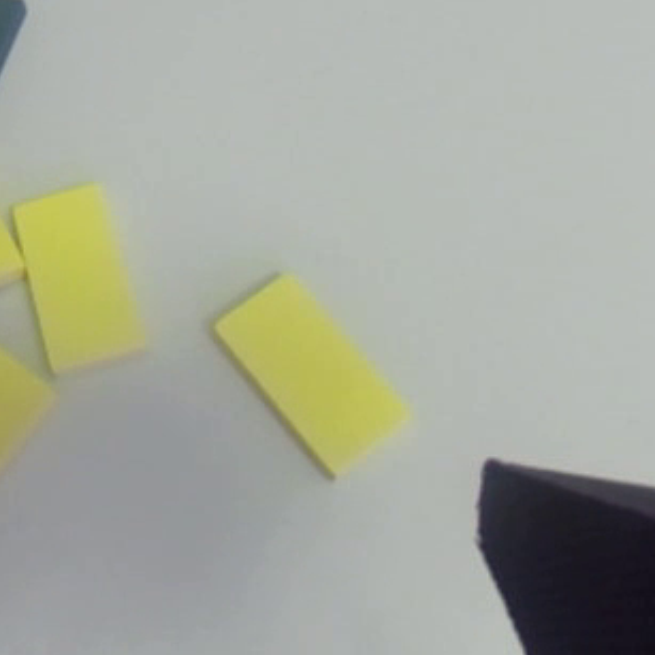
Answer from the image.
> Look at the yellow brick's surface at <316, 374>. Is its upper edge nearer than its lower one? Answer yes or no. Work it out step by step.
Normal (right, down, forward): x=0.07, y=-0.35, z=-0.93
Result: no
